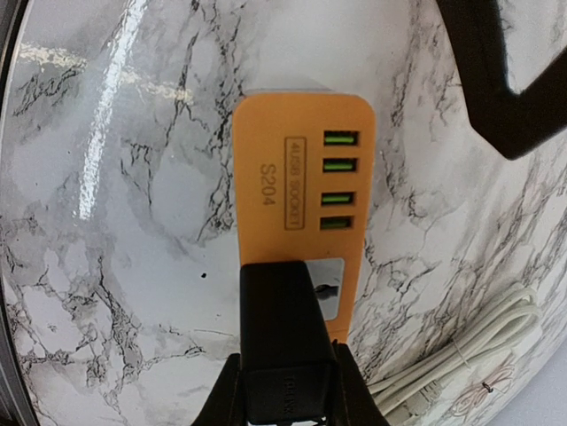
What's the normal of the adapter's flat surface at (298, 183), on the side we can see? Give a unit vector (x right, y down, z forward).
x=0.15, y=0.37, z=-0.92

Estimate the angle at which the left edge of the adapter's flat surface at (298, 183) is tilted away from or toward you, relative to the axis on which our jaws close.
7° toward me

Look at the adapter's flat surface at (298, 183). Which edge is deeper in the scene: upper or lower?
the lower edge

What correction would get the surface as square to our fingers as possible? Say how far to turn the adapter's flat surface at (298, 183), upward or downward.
turn it 4° downward

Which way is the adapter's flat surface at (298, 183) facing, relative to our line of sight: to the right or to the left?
to the right

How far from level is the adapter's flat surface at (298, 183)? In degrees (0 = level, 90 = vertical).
3°

